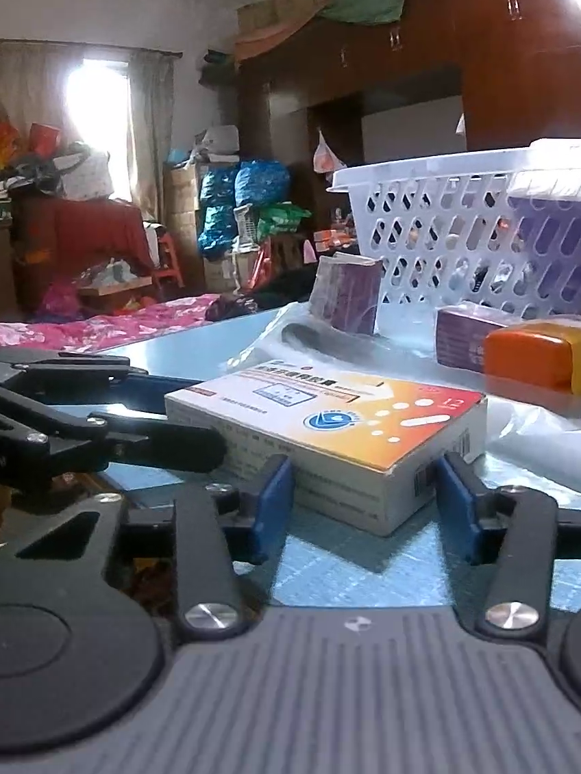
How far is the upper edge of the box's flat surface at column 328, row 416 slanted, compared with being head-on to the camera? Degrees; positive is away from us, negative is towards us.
65
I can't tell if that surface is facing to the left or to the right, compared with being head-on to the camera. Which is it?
to the left
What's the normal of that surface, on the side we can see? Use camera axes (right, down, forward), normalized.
x=-0.11, y=-0.93, z=-0.36
